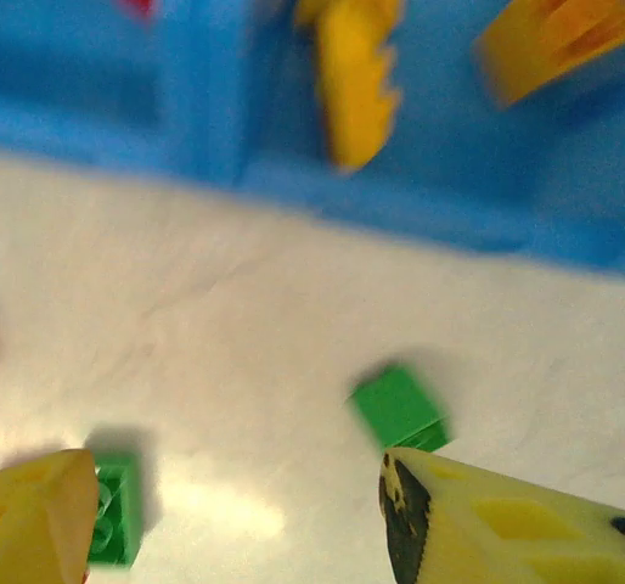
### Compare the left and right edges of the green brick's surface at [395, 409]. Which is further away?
left

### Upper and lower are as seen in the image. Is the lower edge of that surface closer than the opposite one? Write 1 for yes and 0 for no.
1

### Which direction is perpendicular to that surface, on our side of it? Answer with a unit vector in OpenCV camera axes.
[-0.32, -0.58, -0.75]

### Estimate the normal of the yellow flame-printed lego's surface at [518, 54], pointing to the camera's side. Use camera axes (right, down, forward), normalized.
[-0.90, 0.42, -0.13]

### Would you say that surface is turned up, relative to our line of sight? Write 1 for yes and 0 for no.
0

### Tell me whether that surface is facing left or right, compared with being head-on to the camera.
left

